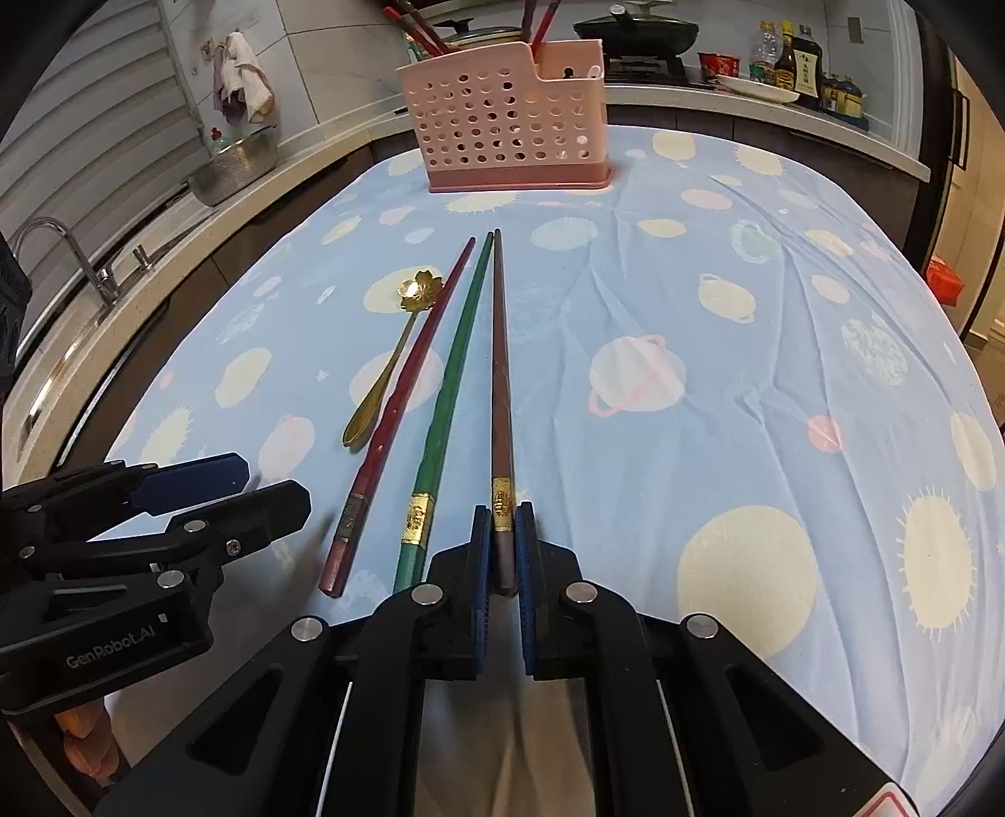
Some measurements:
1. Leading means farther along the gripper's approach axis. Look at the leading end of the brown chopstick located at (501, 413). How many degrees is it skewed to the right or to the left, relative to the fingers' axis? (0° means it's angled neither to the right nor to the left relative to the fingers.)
2 deg to the left
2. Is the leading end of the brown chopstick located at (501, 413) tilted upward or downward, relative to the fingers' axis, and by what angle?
36 deg upward
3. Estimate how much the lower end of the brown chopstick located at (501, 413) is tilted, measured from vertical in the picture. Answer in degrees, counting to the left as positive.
-1
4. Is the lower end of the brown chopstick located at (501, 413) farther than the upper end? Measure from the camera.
no
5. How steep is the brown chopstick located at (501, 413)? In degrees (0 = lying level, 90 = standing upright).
2 deg
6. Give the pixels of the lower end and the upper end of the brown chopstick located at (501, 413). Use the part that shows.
(505, 596) and (497, 230)
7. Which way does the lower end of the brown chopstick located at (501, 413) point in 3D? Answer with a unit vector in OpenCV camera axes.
[0.02, 0.76, -0.65]
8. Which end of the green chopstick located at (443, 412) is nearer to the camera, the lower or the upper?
the lower end
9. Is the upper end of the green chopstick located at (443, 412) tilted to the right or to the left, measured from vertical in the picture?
to the right
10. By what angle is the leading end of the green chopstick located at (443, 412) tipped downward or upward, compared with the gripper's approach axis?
39 deg upward
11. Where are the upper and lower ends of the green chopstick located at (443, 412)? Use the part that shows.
(491, 232) and (405, 595)
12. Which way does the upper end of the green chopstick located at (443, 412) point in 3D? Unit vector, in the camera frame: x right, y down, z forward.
[0.10, -0.78, 0.62]
